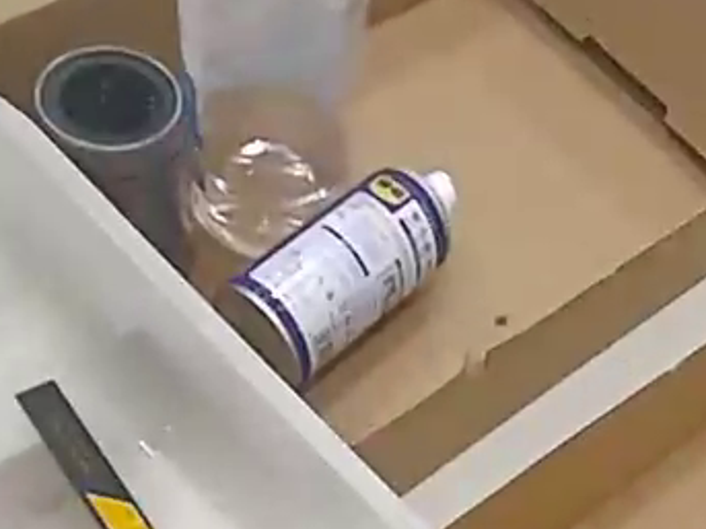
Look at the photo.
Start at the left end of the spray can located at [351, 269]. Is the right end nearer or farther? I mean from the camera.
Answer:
farther
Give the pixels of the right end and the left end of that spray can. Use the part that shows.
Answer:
[453, 181] and [255, 353]
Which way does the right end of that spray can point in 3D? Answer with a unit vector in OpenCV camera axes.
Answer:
[0.66, -0.52, 0.53]
